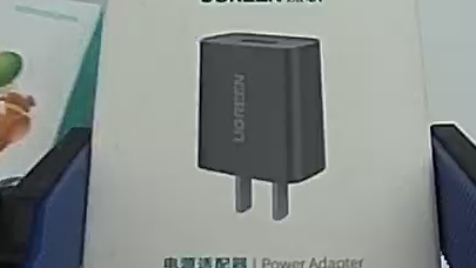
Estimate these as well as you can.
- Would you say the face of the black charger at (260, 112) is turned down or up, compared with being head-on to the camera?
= Up.
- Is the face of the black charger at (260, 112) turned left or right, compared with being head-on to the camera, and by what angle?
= Left by 1°.
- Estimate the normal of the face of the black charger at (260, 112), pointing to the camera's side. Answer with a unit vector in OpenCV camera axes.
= (-0.04, -0.41, -0.91)
